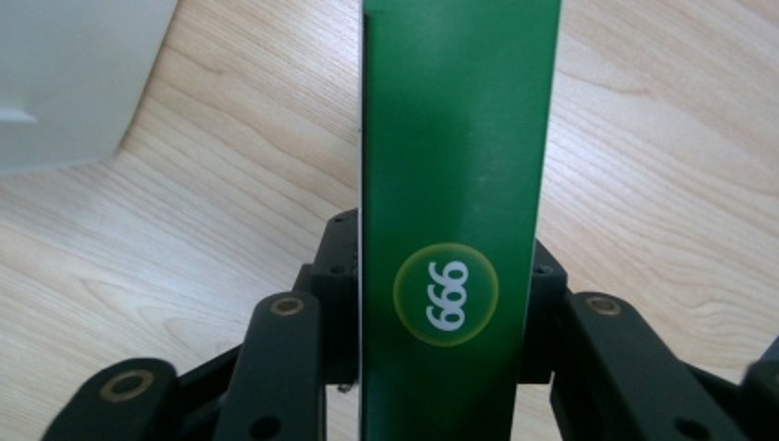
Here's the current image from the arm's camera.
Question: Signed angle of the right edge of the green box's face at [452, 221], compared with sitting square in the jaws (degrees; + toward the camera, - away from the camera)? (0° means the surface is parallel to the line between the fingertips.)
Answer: 1

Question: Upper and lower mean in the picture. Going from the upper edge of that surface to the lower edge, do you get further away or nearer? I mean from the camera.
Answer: further away

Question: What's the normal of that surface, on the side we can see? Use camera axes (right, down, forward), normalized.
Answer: x=-0.01, y=0.22, z=-0.97

